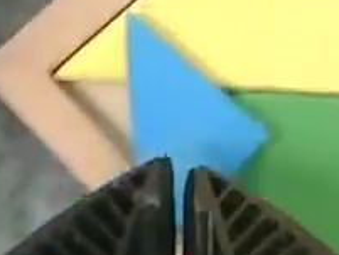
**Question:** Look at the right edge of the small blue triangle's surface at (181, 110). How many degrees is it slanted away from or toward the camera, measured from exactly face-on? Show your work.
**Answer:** Normal (right, down, forward): [-0.01, 0.14, -0.99]
Result: 0 degrees

